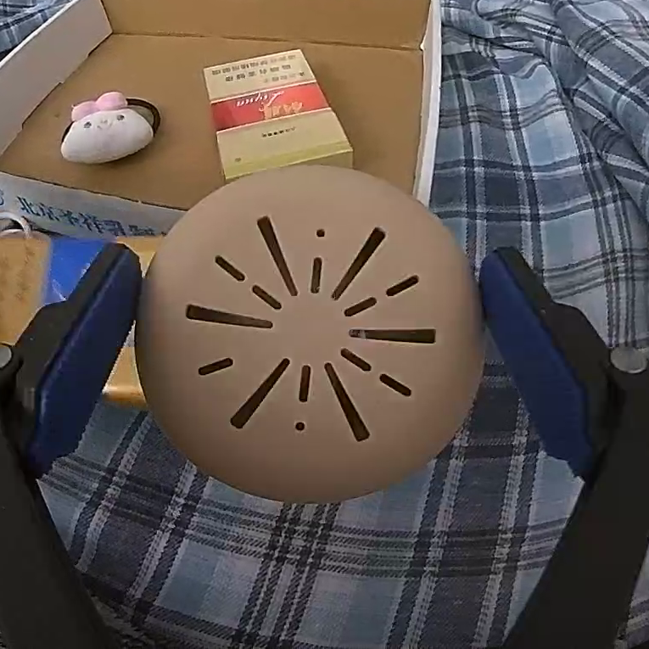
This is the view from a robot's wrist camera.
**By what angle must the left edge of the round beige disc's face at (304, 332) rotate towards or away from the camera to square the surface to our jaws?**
0 degrees.

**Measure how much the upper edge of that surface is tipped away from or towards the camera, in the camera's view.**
6 degrees away.

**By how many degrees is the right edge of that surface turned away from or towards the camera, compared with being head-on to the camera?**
0 degrees.

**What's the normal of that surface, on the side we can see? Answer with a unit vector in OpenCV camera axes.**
(0.03, -0.12, -0.99)

